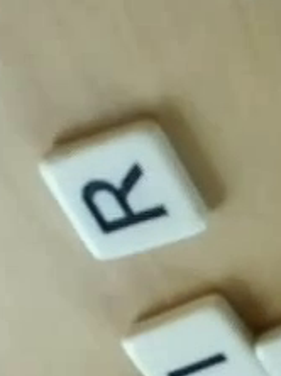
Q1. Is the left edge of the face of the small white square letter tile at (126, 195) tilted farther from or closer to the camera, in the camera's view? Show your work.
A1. Normal (right, down, forward): [-0.27, 0.52, -0.81]
Result: farther from the camera

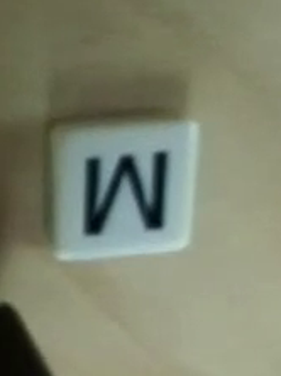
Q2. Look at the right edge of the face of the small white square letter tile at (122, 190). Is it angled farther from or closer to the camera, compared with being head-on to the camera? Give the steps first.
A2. Normal (right, down, forward): [0.26, 0.39, -0.88]
Result: farther from the camera

